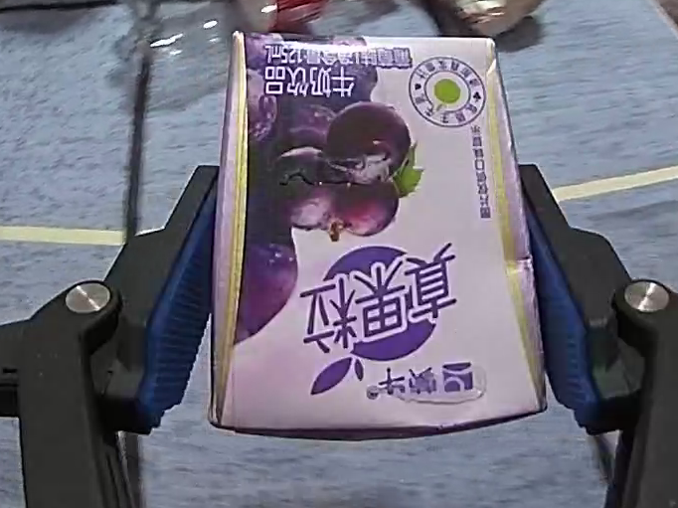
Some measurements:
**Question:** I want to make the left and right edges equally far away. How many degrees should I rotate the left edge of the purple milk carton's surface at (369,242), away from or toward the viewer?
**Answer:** turn it away from the viewer by 5°

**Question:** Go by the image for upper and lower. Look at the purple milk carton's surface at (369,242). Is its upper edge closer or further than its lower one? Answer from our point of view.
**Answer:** further

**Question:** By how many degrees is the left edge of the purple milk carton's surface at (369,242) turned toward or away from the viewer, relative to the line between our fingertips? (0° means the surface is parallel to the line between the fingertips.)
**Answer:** toward by 4°

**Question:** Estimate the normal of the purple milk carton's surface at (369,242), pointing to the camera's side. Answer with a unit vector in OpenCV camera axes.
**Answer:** [0.04, -0.22, -0.98]

